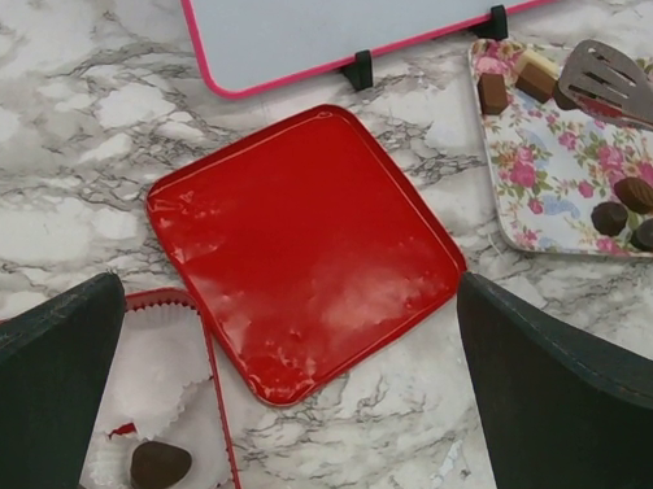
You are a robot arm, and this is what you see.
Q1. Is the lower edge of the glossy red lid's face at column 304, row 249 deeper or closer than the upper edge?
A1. Closer

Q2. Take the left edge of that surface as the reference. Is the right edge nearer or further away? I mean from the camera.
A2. Further away

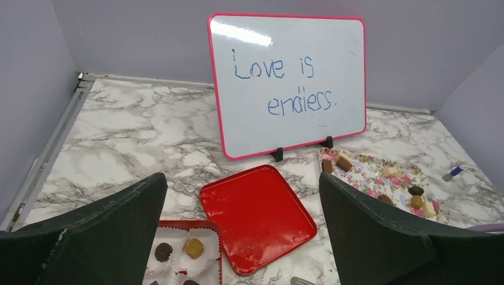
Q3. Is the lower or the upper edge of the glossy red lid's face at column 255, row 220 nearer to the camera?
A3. The lower edge

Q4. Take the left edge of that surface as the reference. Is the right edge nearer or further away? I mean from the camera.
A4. Further away

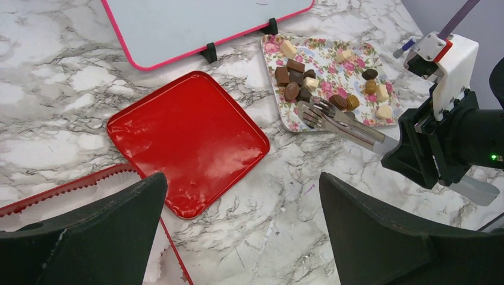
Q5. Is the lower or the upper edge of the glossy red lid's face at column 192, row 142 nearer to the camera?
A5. The lower edge

